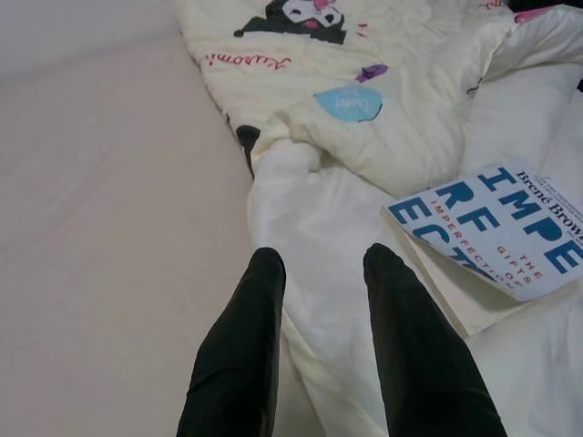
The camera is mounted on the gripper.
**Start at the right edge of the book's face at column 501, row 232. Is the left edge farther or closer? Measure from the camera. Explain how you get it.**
Normal (right, down, forward): (0.11, -0.53, -0.84)
Result: Closer

